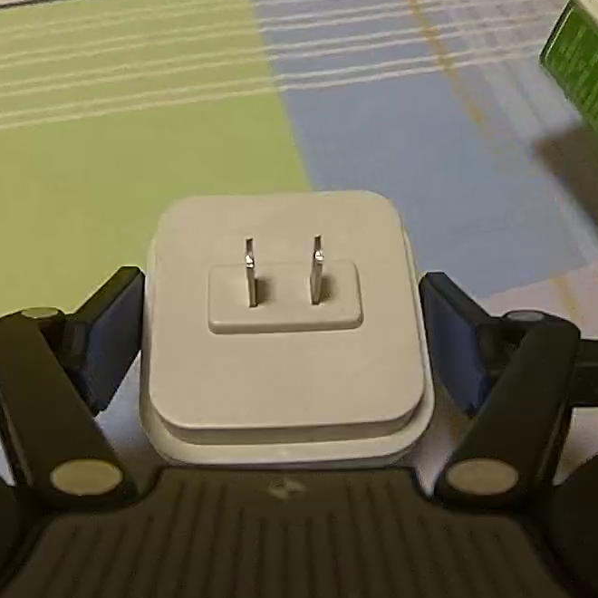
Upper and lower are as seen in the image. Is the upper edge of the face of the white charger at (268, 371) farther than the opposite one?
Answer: yep
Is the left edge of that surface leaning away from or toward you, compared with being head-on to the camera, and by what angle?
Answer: away by 3°
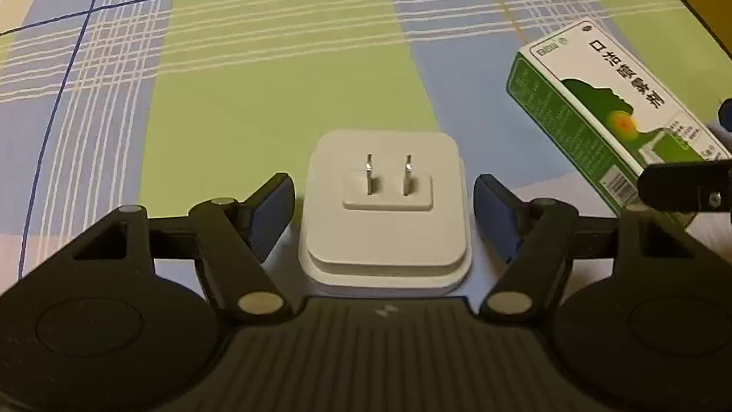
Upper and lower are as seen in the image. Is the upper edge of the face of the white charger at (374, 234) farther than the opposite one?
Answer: yep
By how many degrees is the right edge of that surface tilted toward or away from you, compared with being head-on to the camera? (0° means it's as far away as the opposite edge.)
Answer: toward by 2°
